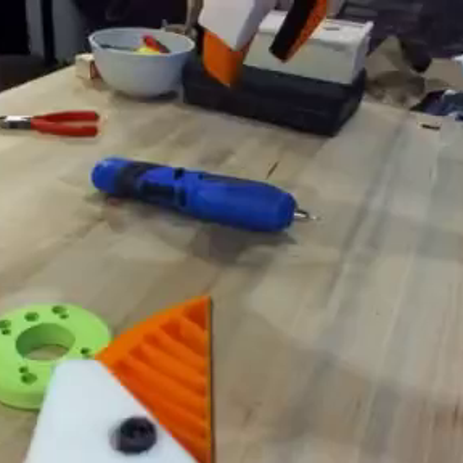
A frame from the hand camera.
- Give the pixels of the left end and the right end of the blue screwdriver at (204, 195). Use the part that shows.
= (92, 170) and (313, 220)
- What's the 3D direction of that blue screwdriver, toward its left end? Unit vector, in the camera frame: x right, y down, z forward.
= [-0.94, -0.22, 0.25]
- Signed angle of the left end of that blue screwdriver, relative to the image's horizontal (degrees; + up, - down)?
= 13
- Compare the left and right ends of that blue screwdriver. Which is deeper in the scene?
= Left.
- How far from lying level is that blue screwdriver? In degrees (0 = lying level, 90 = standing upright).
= 1°.
